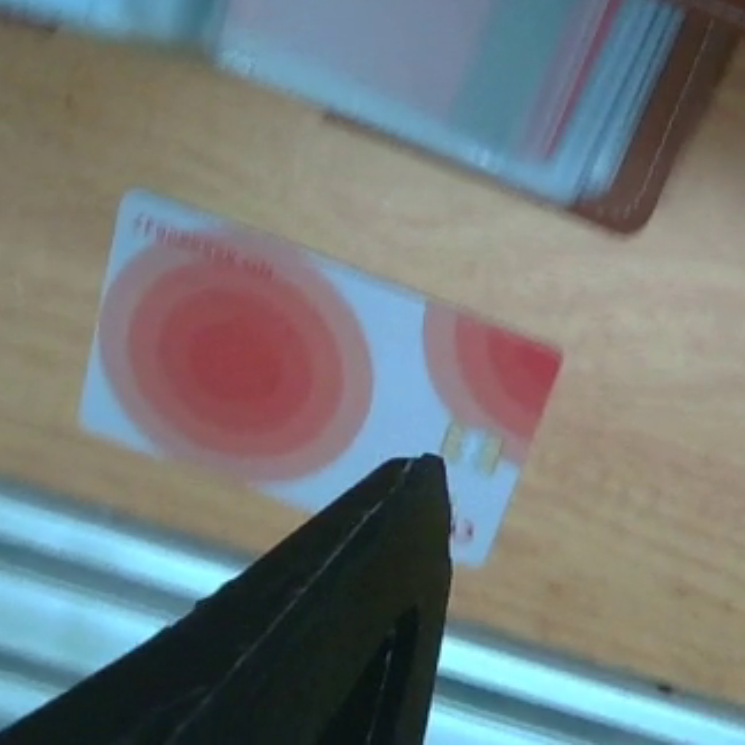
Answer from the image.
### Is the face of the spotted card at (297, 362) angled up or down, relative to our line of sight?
down

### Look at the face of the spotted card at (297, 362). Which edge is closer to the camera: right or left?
the right edge

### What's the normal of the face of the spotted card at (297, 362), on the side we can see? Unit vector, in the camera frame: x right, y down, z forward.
x=-0.33, y=0.47, z=-0.82

